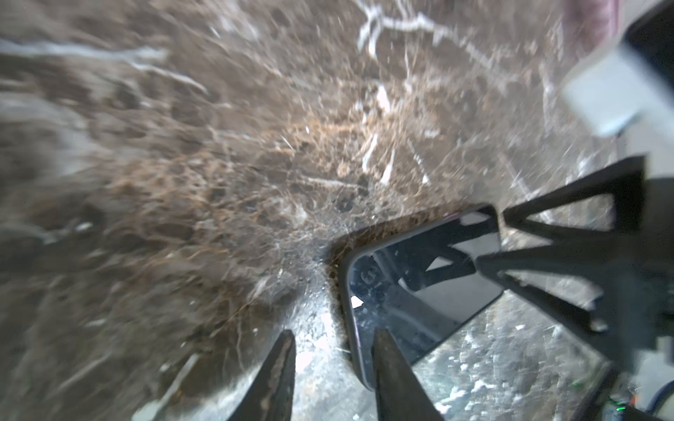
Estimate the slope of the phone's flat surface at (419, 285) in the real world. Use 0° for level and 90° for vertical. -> 1°.
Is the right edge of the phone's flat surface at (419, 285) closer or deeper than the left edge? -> Deeper.
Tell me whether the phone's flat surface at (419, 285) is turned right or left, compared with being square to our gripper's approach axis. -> Right.
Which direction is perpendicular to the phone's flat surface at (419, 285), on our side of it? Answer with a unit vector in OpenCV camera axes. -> [0.50, -0.02, -0.87]
